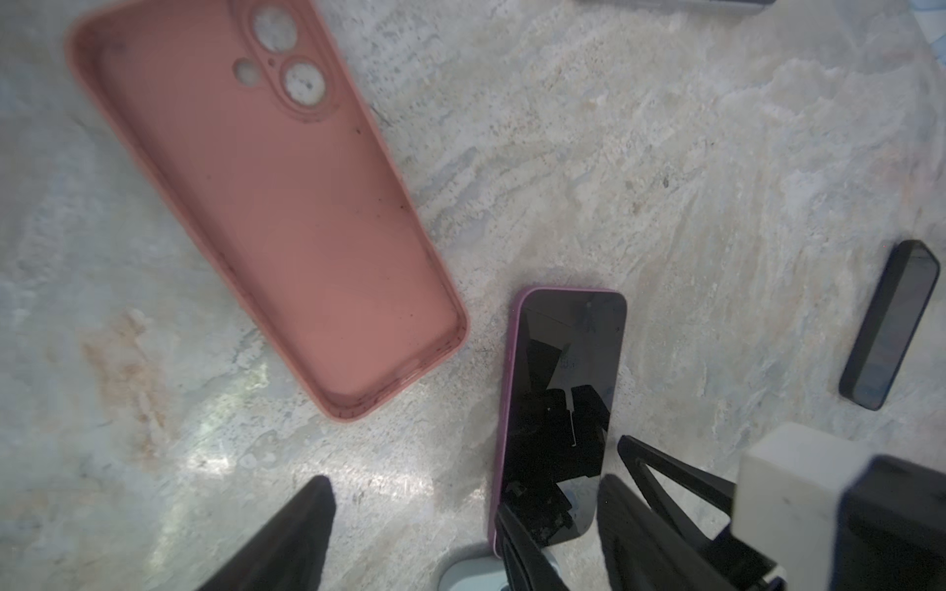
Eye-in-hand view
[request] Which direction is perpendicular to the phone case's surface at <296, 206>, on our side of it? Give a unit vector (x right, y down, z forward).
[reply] x=0.36, y=0.17, z=-0.92
